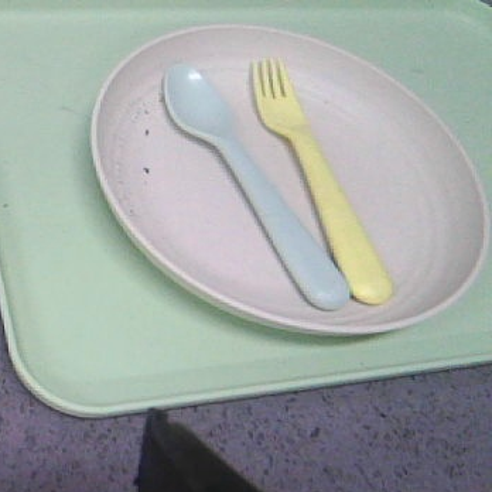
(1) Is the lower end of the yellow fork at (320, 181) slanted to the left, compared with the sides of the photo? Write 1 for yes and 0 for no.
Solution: 0
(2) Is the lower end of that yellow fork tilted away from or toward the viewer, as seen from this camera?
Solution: Toward.
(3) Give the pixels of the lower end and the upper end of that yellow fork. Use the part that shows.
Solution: (381, 303) and (260, 60)
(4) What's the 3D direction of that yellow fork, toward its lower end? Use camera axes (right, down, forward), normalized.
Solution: x=0.31, y=0.79, z=-0.53
